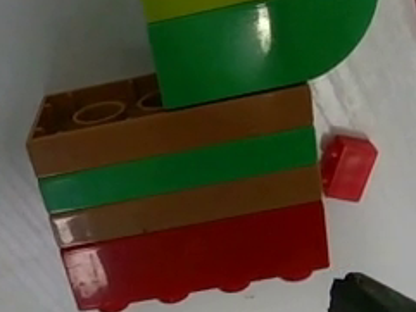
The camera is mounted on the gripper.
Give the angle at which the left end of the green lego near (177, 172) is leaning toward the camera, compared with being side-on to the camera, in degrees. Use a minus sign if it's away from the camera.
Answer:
-2
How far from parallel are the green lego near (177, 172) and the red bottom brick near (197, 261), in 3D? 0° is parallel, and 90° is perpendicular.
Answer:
1 degree
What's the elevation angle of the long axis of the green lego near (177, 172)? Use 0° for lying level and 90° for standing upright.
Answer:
0 degrees
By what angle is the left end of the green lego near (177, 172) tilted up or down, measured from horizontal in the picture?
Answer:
down by 12 degrees
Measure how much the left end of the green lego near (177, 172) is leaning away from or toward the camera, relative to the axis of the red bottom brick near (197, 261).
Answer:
0 degrees
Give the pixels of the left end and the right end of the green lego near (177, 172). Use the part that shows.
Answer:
(42, 200) and (316, 143)
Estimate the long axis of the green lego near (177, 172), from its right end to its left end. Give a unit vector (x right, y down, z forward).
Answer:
[-0.98, 0.20, -0.01]
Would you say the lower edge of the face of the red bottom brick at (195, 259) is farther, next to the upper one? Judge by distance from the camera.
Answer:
yes
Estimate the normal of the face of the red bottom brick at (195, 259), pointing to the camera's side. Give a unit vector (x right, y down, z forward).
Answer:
[0.09, 0.40, -0.91]
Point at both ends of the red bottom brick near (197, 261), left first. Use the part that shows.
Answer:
(67, 284) and (329, 236)
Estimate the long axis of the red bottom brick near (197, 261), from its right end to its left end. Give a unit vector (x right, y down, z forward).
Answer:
[-0.98, 0.19, -0.01]
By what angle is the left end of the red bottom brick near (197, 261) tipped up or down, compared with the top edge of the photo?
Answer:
down by 10 degrees
